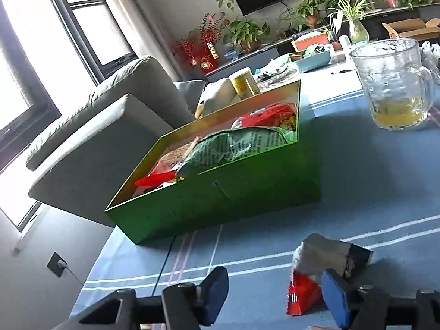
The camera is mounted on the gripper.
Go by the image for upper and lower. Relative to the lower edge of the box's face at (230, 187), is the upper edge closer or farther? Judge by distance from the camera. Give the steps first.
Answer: Normal (right, down, forward): x=-0.25, y=0.55, z=-0.80
Result: closer
